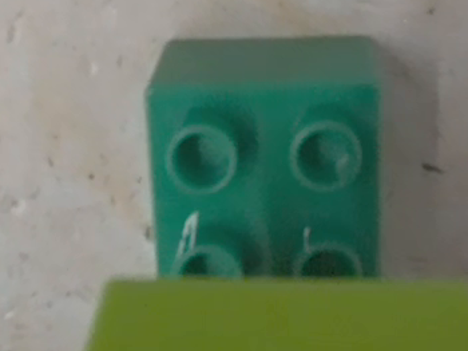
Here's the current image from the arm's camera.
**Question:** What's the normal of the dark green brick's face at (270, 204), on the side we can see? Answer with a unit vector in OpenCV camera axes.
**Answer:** x=-0.06, y=0.32, z=-0.95

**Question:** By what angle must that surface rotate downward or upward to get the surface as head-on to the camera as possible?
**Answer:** Turn it upward by 20°.

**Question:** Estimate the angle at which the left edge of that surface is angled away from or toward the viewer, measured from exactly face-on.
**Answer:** Away from the viewer by 1°.

